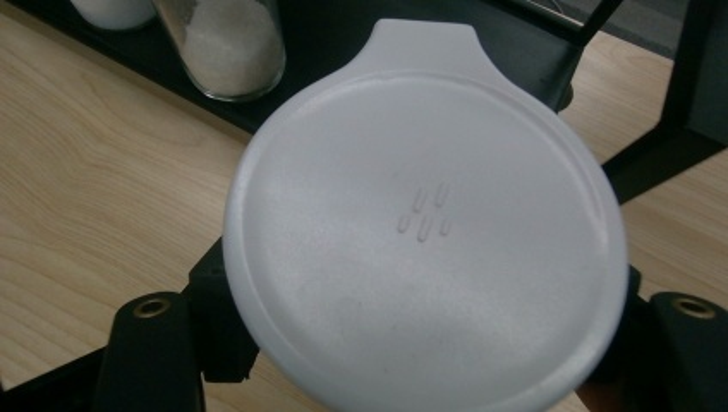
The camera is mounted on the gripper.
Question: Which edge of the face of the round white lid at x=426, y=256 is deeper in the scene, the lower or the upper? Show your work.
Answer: Normal (right, down, forward): x=0.02, y=-0.37, z=-0.93
Result: Upper.

